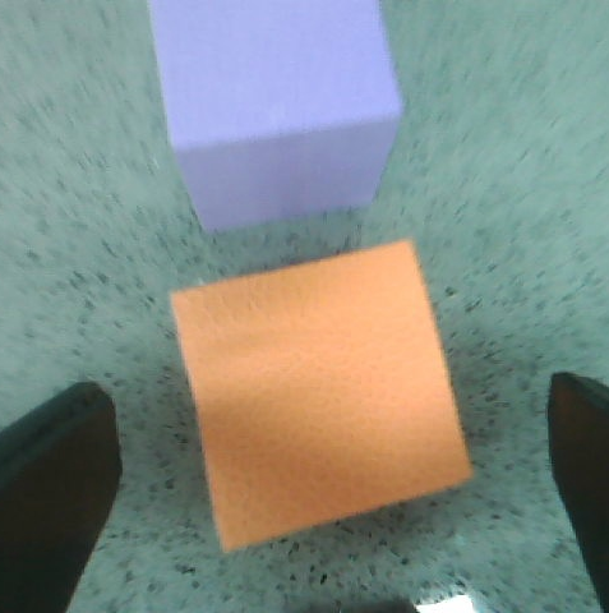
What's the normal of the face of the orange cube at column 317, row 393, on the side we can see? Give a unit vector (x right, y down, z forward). (0.01, -0.23, -0.97)
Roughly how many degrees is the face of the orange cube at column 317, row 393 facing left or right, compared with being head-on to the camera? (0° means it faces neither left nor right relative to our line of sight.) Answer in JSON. {"direction": "right", "degrees": 2}
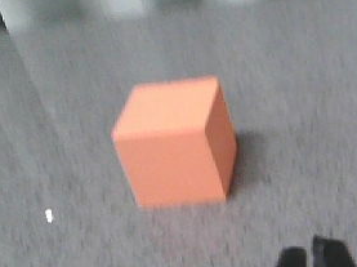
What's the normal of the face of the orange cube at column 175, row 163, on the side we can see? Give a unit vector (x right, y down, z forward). (-0.18, 0.59, -0.78)
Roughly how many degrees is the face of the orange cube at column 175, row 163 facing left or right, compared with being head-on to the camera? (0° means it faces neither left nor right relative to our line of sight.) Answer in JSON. {"direction": "left", "degrees": 14}
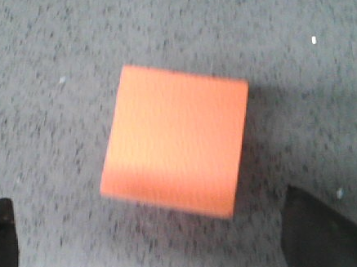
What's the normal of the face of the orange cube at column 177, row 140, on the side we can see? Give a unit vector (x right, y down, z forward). (-0.01, -0.22, -0.97)
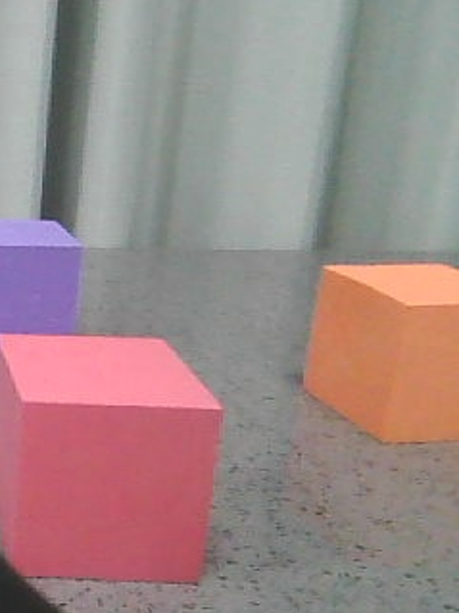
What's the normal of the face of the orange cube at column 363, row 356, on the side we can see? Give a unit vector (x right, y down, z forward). (-0.87, 0.03, -0.49)
